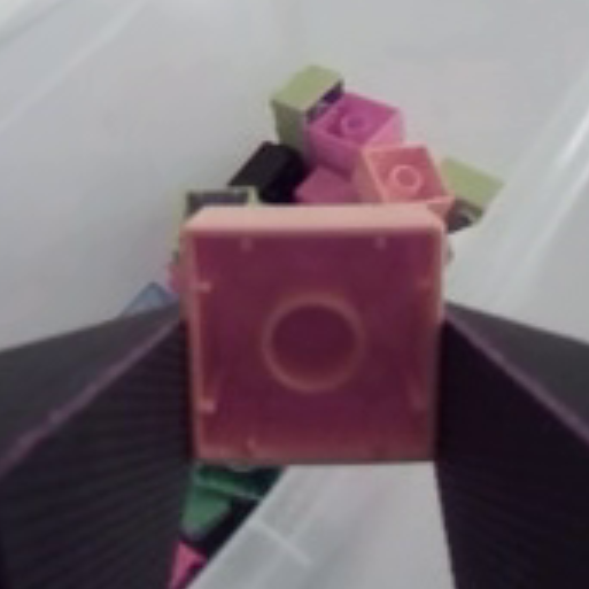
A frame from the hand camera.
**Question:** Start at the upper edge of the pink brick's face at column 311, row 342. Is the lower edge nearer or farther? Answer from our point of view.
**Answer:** farther

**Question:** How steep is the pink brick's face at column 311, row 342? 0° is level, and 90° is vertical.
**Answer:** 43°

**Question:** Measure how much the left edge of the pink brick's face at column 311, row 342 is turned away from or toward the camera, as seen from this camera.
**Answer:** 1° away

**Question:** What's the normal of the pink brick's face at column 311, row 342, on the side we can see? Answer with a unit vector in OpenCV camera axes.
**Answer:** x=-0.04, y=0.22, z=-0.97

